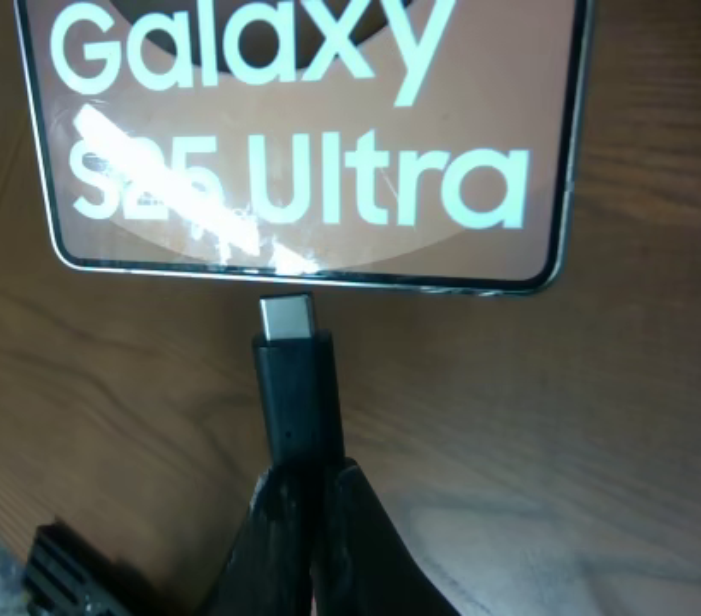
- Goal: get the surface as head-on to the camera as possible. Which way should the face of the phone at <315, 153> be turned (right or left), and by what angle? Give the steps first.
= Normal (right, down, forward): [-0.17, 0.33, -0.93]
Result: turn it right by 13 degrees
